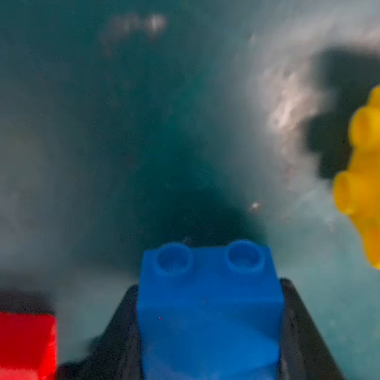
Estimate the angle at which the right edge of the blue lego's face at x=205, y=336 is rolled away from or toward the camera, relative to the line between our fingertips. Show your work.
Normal (right, down, forward): [0.01, 0.50, -0.87]
Line between the fingertips: [1.00, 0.00, -0.04]
Result: 2 deg away from the camera

